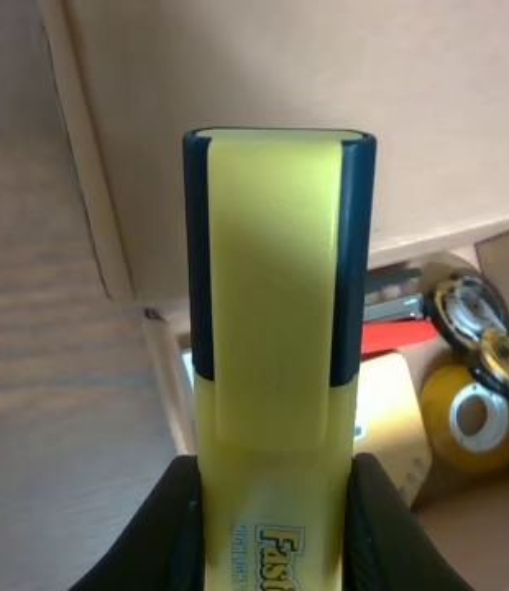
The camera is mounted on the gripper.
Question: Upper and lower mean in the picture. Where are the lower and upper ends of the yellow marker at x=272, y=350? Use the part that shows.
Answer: x=277, y=590 and x=267, y=128

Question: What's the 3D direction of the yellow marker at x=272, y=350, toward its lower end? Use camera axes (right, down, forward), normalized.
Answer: [0.03, 0.95, 0.30]

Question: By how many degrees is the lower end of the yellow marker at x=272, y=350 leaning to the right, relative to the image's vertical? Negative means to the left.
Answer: 1

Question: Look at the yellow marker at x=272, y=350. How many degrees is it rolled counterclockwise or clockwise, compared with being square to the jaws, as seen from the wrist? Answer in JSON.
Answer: {"direction": "CCW", "degrees": 2}

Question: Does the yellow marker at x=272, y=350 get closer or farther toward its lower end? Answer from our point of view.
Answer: Farther

